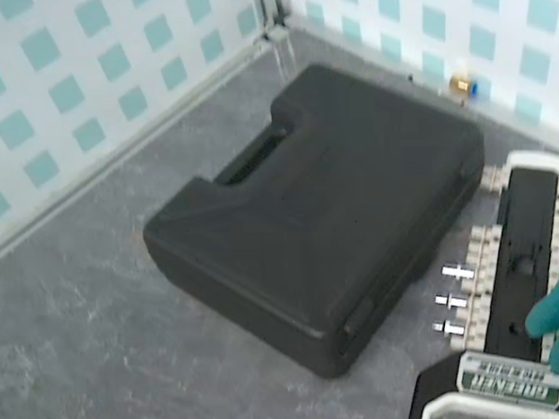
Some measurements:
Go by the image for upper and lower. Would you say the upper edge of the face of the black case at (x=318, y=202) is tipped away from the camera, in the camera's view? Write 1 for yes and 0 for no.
1
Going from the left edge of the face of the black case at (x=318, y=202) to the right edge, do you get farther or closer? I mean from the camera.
closer
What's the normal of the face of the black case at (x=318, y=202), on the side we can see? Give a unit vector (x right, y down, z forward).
[-0.21, -0.67, -0.71]
